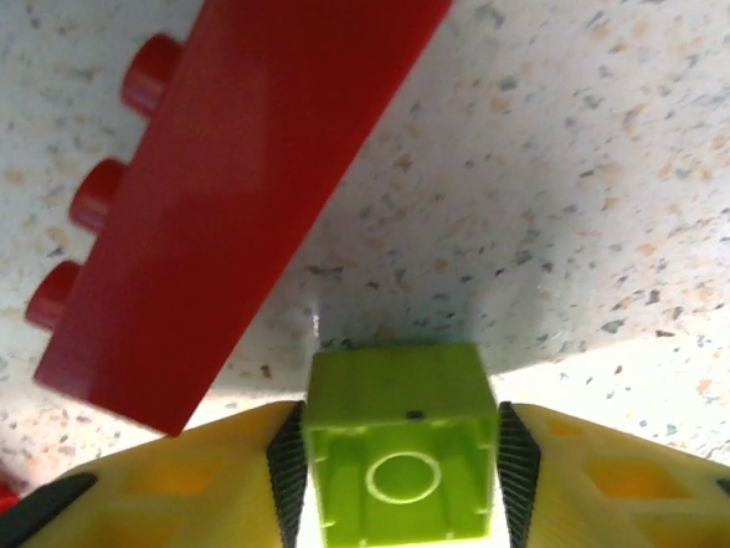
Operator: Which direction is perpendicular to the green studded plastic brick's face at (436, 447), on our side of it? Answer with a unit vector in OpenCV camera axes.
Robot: (0.00, 0.41, -0.91)
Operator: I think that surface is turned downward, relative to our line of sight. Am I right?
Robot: Yes.
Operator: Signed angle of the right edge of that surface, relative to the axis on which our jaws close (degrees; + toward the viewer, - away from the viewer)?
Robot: -4
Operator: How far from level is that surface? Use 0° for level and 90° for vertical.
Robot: 3°.
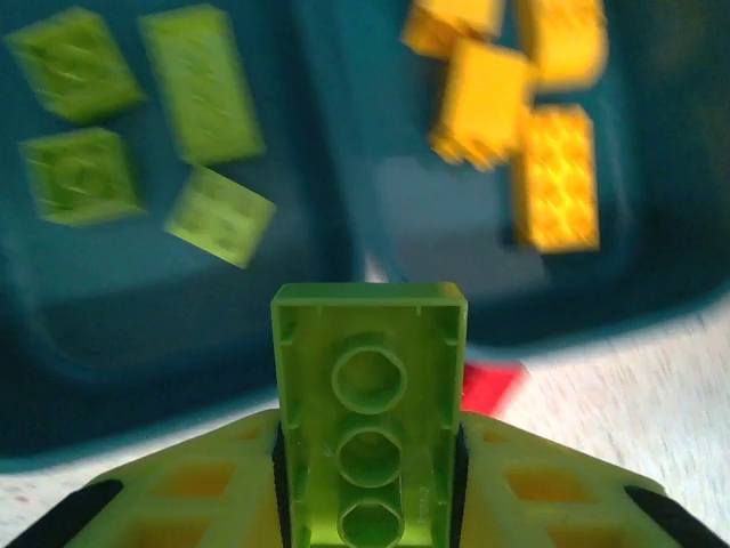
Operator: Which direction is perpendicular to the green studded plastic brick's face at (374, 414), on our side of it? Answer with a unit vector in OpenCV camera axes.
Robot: (-0.02, 0.23, -0.97)
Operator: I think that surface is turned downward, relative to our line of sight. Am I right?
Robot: Yes.
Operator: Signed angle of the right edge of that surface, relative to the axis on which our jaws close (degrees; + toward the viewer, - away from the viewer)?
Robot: 0
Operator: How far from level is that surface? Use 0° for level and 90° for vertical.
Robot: 15°.
